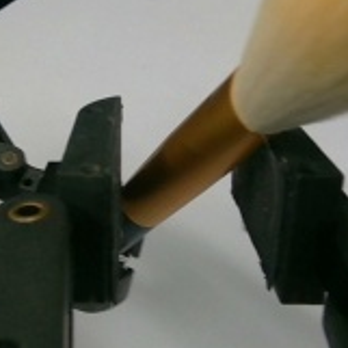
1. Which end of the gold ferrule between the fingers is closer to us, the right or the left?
Right.
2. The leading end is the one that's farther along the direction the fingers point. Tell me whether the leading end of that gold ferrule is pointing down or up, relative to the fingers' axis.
Down.
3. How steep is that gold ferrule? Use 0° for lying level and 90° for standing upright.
39 degrees.
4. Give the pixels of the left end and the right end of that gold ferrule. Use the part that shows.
(127, 217) and (256, 105)
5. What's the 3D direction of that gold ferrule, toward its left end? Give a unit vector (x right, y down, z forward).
[-0.56, 0.49, 0.66]
